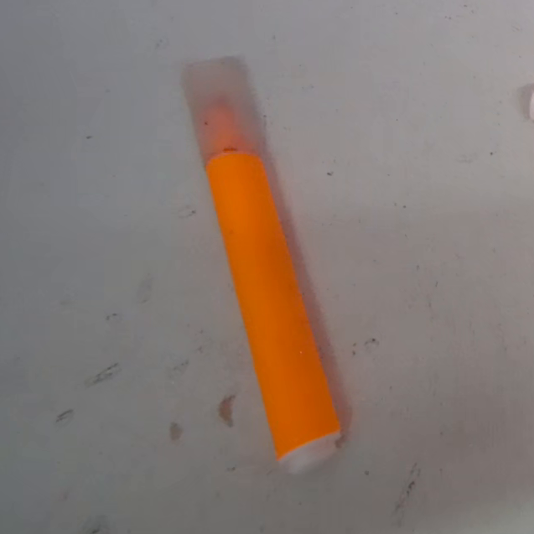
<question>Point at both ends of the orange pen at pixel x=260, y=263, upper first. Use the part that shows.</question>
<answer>x=207, y=60 and x=313, y=465</answer>
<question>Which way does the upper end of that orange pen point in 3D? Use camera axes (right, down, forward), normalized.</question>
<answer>x=-0.25, y=-0.89, z=0.39</answer>
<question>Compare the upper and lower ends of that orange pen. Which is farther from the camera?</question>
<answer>the upper end</answer>
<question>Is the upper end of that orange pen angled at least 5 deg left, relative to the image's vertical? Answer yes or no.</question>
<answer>yes</answer>
